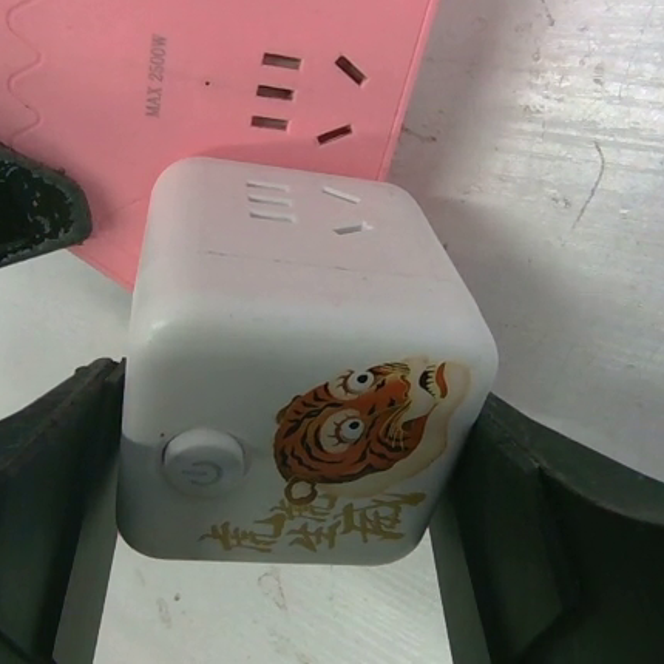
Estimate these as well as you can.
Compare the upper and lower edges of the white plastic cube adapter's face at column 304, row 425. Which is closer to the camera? Upper
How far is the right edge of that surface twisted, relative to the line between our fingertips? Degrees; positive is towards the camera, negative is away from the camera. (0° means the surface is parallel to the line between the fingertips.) -6
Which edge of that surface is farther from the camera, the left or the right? Right
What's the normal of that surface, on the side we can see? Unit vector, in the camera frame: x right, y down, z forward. (0.15, 0.55, -0.82)
